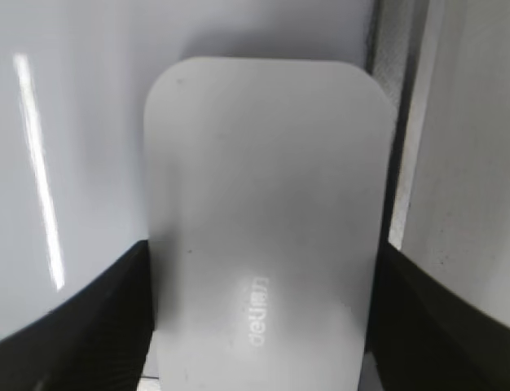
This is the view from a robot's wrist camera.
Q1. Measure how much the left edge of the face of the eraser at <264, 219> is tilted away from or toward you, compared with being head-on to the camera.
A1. Away from me by 2 degrees.

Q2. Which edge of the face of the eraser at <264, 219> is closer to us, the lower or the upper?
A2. The upper edge.

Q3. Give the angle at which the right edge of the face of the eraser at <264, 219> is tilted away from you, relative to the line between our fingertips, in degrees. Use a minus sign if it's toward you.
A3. -4

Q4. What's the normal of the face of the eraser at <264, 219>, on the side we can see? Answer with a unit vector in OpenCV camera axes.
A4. [-0.05, 0.27, -0.96]

